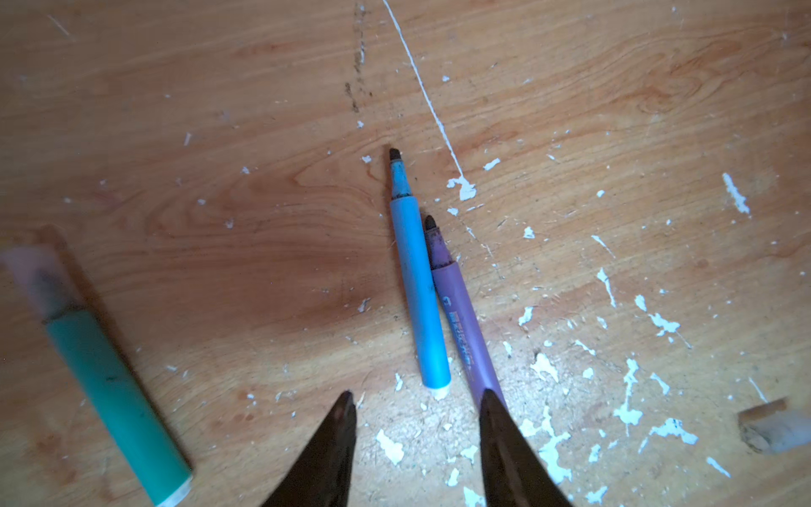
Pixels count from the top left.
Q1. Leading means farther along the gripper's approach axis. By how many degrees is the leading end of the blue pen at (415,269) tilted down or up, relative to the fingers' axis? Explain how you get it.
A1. Ends: upper (393,148); lower (439,399)
Axis, lower to upper (right, down, forward): x=-0.19, y=-0.98, z=0.00
Fingers: x=0.01, y=-0.48, z=0.88
Result: Up by 62°

